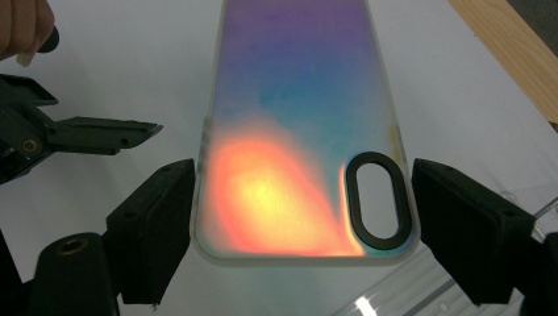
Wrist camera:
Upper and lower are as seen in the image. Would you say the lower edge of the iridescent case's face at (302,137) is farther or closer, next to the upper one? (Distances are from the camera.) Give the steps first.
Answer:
Normal (right, down, forward): (-0.01, -0.46, -0.89)
Result: Closer
